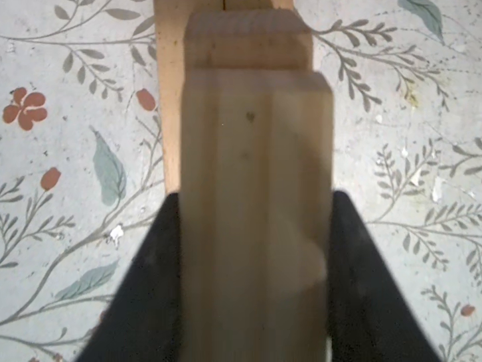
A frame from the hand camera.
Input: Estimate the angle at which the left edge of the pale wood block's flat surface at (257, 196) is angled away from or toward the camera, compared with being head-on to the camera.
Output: toward by 2°
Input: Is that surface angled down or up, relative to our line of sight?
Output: down
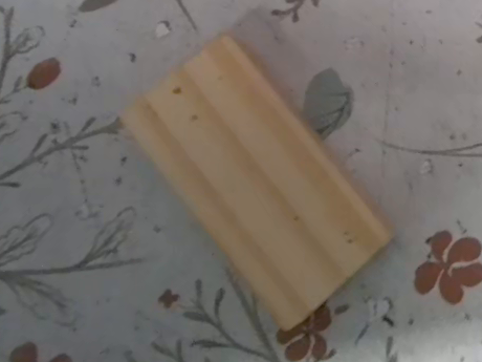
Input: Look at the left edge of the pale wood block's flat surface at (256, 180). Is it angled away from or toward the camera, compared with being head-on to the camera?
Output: away
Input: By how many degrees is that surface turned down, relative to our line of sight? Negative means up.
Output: -3
